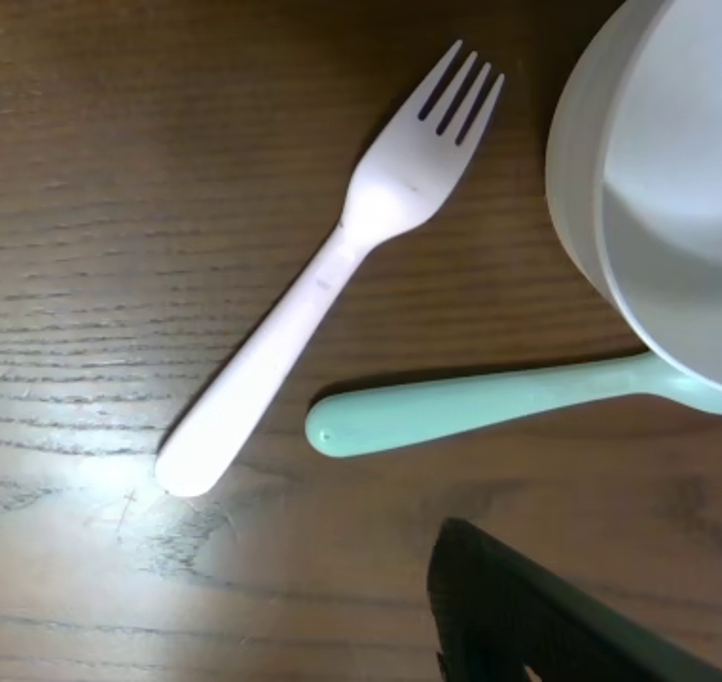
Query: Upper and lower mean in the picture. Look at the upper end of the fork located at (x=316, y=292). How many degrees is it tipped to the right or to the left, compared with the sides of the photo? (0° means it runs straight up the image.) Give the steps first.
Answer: Ends: upper (x=492, y=61); lower (x=165, y=489)
Result: To the right by 37 degrees
